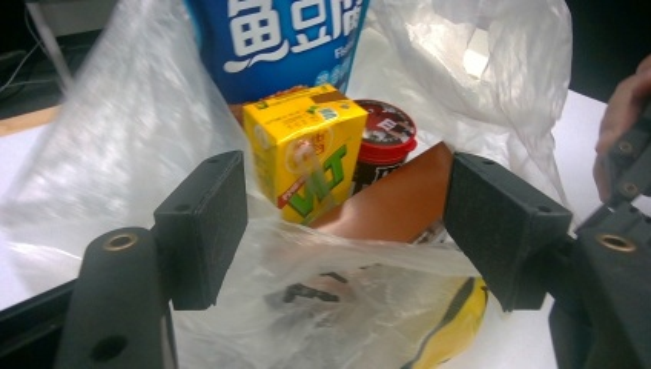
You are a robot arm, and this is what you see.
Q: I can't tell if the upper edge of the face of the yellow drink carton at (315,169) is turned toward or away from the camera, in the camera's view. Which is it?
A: Toward
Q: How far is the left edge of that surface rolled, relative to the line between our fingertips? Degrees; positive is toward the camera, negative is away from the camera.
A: 37
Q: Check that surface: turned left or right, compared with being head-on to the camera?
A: Right
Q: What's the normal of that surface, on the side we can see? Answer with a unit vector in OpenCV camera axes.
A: x=0.60, y=0.60, z=-0.53
